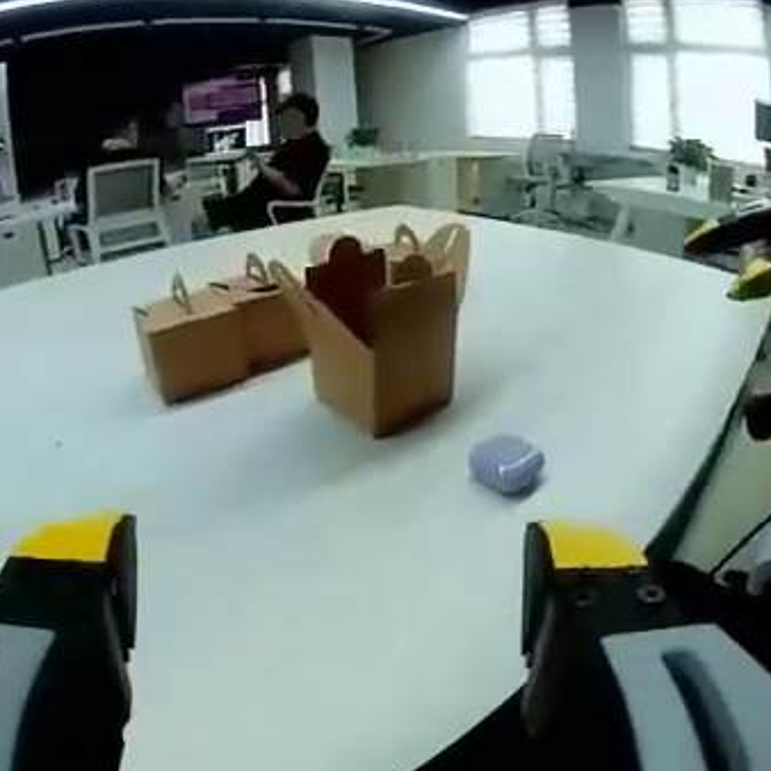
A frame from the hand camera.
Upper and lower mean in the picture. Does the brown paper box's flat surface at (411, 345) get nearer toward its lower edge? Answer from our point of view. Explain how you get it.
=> Normal (right, down, forward): (0.63, 0.38, -0.68)
Result: no
